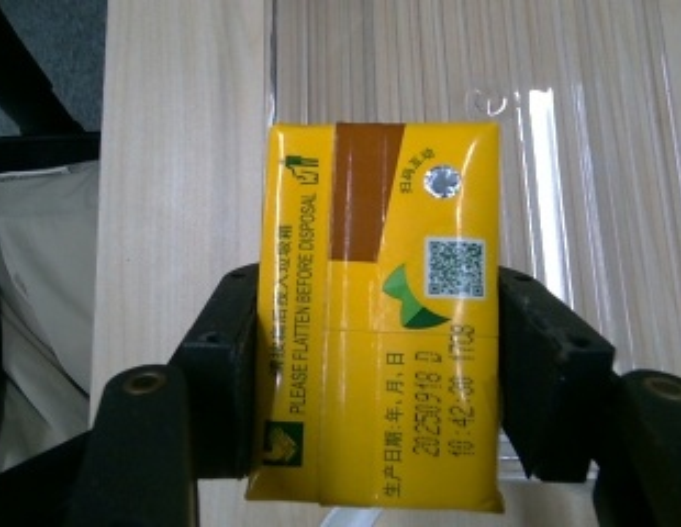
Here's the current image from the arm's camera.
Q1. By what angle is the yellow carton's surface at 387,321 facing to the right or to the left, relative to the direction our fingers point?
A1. 2 degrees to the left

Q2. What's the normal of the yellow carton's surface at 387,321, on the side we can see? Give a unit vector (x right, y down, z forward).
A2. (0.00, -0.11, -0.99)

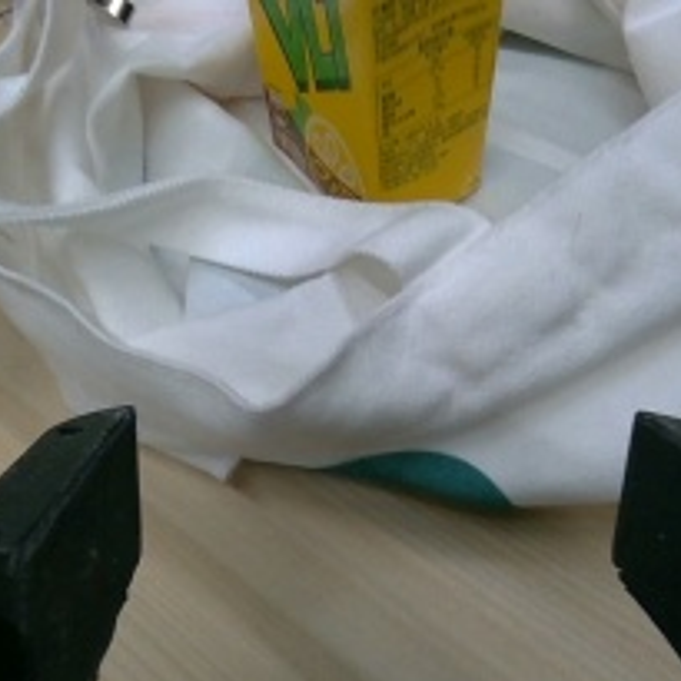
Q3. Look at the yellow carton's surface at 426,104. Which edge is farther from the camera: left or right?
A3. the right edge

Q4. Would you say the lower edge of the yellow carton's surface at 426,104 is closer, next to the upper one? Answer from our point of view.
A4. no

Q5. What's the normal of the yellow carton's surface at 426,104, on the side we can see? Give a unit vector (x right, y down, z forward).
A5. (0.57, 0.61, -0.55)

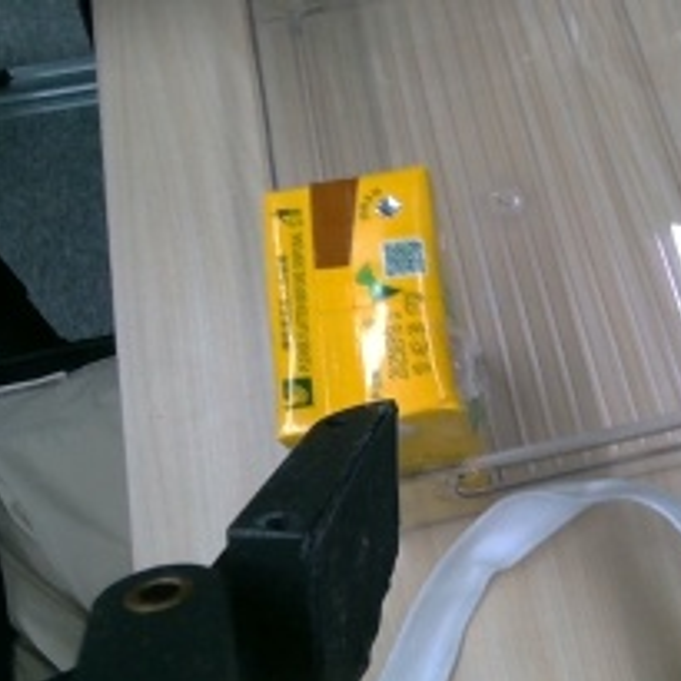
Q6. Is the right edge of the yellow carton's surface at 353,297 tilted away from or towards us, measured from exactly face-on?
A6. towards us

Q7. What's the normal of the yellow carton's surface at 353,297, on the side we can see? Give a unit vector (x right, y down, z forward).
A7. (-0.26, -0.40, -0.88)

